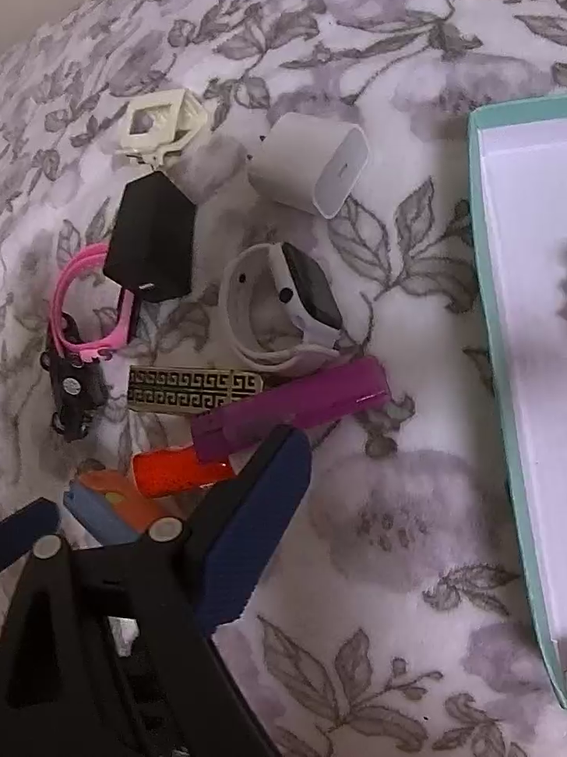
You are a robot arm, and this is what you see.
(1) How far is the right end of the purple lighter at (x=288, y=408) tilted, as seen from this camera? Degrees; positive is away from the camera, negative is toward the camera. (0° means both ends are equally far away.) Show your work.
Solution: Ends: right (x=385, y=373); left (x=191, y=442)
Axis, left to right (right, down, forward): [0.94, -0.34, -0.11]
Result: -7
